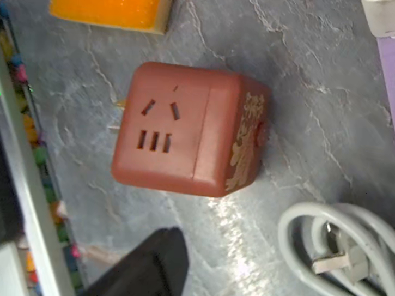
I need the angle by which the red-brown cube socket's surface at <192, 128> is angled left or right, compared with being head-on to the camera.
Left by 26 degrees.
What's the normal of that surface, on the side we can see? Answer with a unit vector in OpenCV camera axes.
(-0.42, 0.03, -0.91)
